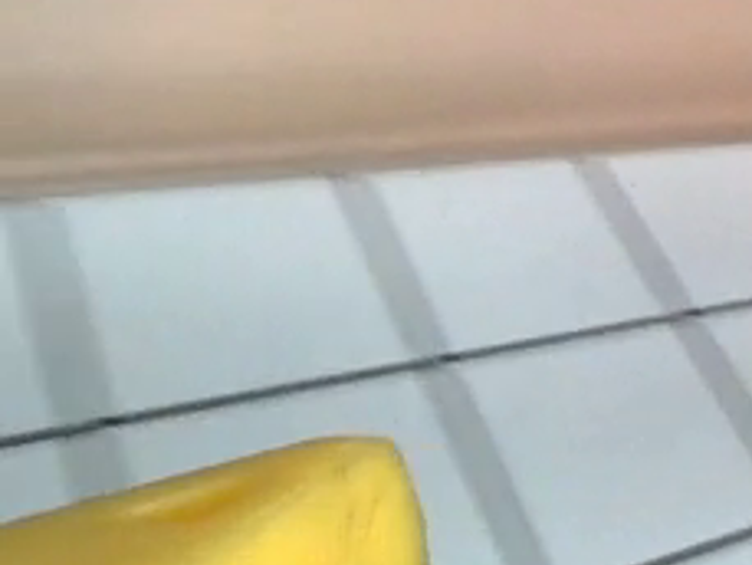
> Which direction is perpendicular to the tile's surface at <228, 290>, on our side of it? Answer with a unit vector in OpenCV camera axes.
(0.18, -0.70, -0.70)
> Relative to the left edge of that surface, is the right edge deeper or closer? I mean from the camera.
deeper
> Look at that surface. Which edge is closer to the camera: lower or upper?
the lower edge
